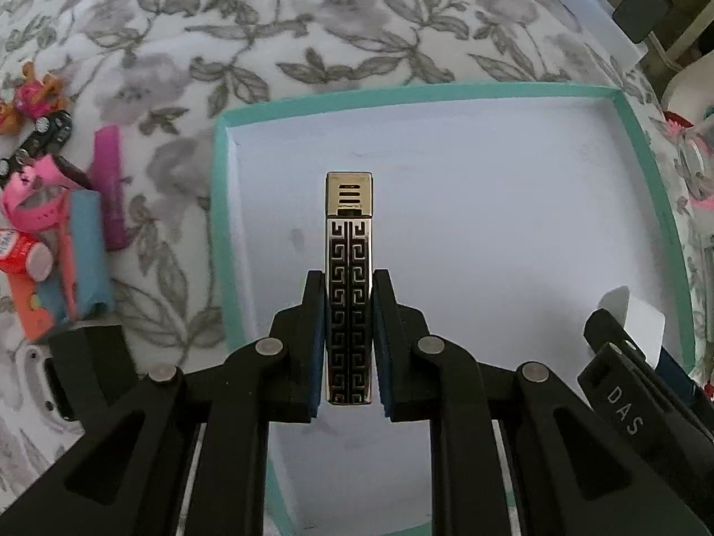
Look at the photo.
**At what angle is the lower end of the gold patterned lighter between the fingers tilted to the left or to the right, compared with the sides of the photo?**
0 degrees

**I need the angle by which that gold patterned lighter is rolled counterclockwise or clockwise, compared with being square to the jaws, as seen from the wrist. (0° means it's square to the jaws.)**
0 degrees

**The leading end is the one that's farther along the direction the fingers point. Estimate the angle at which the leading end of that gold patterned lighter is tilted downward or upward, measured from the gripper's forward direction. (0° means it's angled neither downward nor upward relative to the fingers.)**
up by 64 degrees

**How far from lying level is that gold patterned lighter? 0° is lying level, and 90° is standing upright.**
9 degrees

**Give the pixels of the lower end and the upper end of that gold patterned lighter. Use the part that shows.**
(x=347, y=405) and (x=349, y=172)

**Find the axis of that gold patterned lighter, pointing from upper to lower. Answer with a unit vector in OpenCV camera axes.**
[0.00, 1.00, 0.03]

